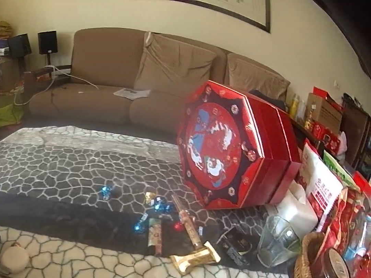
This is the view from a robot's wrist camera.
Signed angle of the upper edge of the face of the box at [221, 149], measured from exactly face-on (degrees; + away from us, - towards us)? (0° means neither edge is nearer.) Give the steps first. Normal (right, down, forward): [-0.83, -0.01, -0.56]
Result: 1
